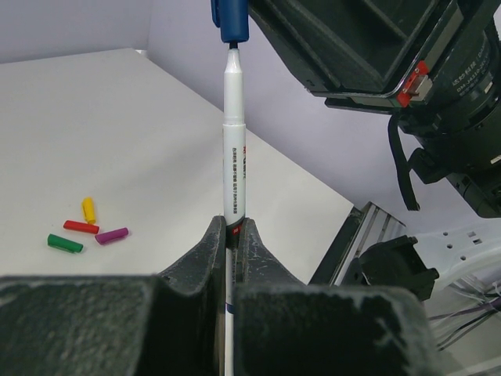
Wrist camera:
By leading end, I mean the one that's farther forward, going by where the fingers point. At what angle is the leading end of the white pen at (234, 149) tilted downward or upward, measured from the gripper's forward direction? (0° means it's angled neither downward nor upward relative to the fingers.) 60 degrees up
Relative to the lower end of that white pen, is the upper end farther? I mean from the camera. no
